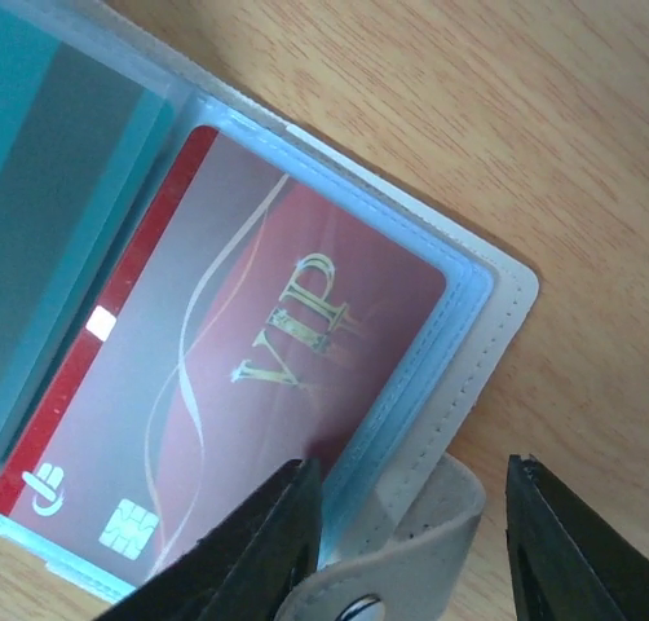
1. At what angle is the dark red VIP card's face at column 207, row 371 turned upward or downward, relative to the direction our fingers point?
20° upward.
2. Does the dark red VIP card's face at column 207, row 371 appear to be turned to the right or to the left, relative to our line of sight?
To the left.
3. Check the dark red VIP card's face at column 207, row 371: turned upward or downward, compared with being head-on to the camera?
Downward.
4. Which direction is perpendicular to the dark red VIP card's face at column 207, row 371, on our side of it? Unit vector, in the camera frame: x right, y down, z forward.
[-0.16, 0.11, -0.98]
